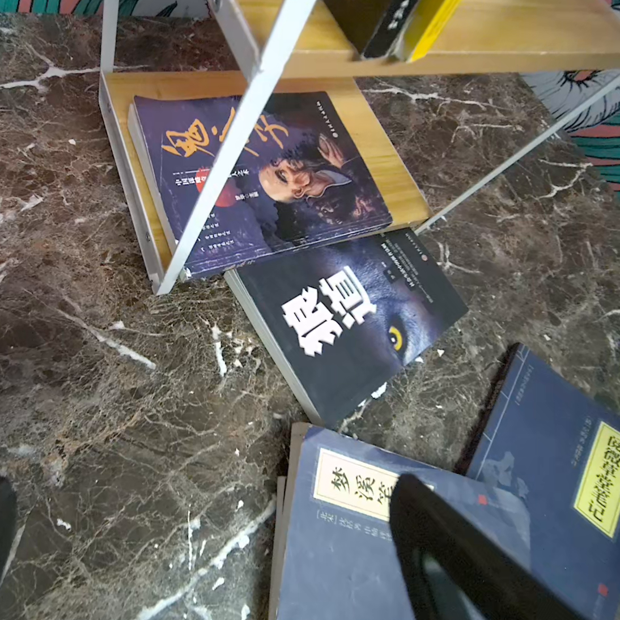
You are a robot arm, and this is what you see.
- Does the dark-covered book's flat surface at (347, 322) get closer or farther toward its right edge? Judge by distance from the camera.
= farther
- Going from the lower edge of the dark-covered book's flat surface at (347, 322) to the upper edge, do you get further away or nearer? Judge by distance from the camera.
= further away
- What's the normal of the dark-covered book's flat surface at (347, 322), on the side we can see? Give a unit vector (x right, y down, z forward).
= x=0.51, y=-0.34, z=-0.79
